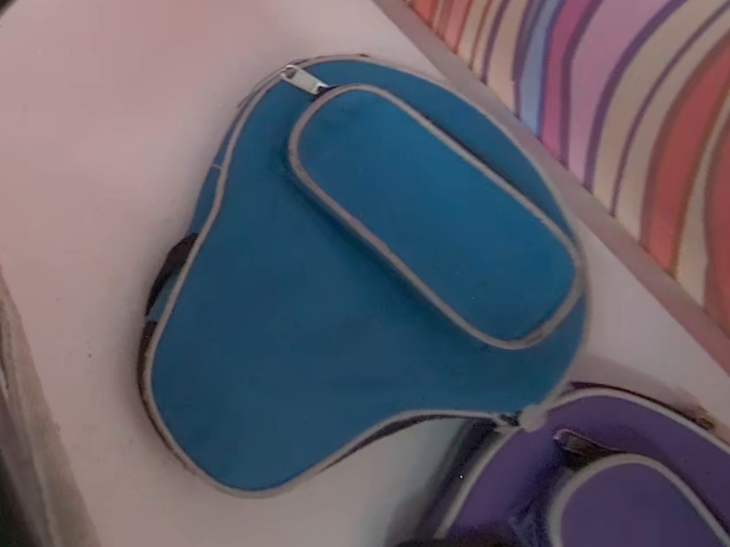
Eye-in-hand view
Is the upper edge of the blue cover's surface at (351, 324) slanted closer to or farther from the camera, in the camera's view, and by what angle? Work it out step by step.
Normal (right, down, forward): x=0.44, y=-0.07, z=-0.90
Result: 1 degree farther from the camera
